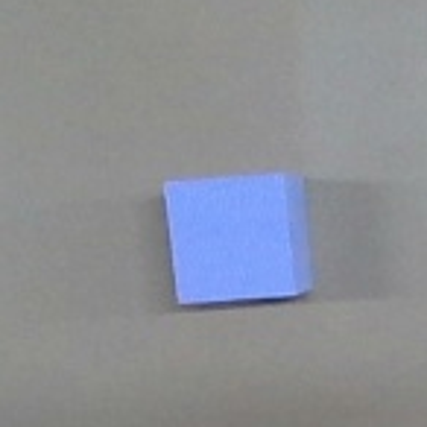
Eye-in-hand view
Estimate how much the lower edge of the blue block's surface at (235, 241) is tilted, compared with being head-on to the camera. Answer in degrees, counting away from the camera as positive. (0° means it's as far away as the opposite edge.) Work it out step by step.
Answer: Normal (right, down, forward): x=-0.27, y=0.07, z=-0.96
Result: 5
